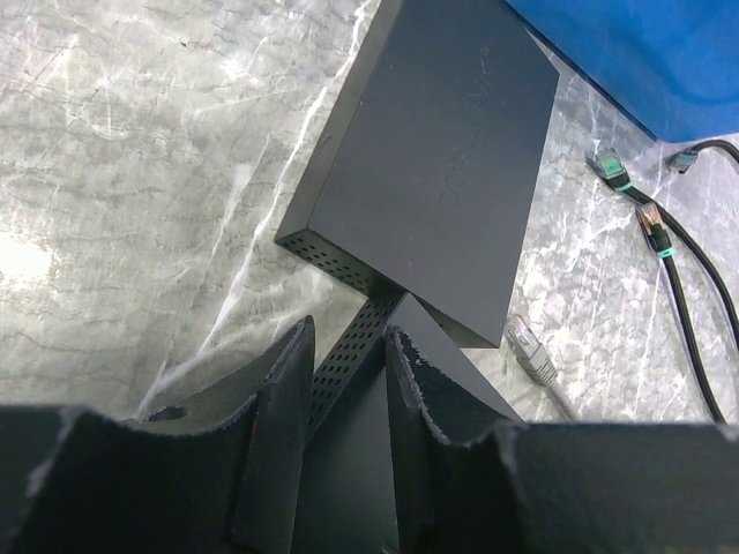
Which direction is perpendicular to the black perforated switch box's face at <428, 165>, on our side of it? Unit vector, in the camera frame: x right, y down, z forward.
(0.59, -0.13, -0.80)
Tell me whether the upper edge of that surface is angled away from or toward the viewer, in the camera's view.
away
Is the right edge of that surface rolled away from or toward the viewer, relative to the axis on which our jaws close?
away
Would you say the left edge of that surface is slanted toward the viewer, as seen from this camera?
yes
